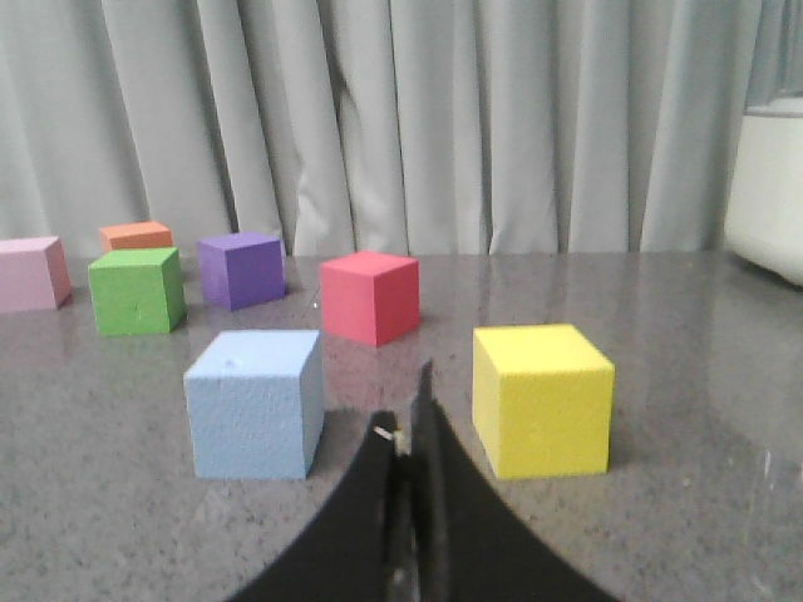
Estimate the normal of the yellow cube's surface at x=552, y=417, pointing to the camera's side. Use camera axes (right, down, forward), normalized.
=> x=0.08, y=0.31, z=-0.95
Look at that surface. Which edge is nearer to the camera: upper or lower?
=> upper
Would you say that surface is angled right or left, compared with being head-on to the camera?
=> right
